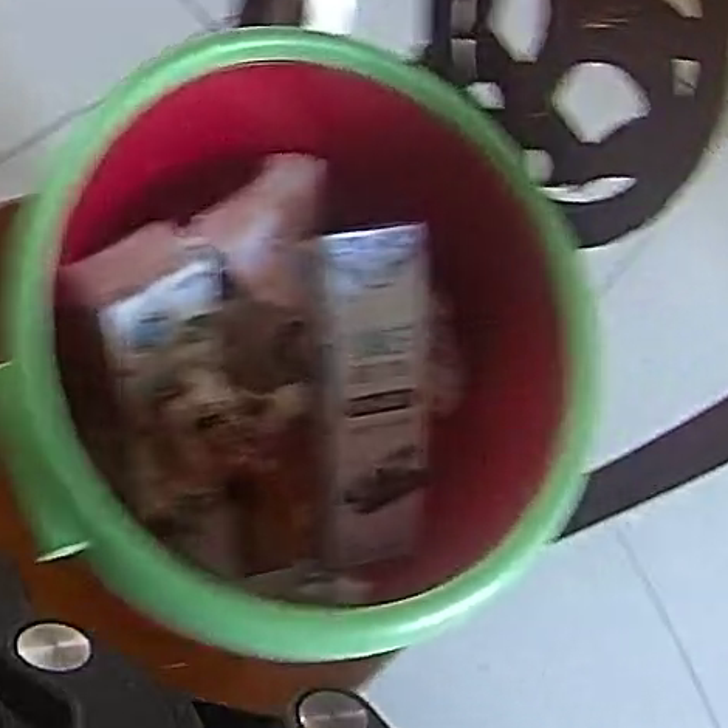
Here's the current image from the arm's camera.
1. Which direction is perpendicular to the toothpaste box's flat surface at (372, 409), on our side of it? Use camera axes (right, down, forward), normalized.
x=0.42, y=0.23, z=-0.88
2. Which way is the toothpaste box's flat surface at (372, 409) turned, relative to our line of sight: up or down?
Down
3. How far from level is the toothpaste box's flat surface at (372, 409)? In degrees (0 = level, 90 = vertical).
34°
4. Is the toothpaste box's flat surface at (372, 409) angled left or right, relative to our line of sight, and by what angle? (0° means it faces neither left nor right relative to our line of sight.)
26° right
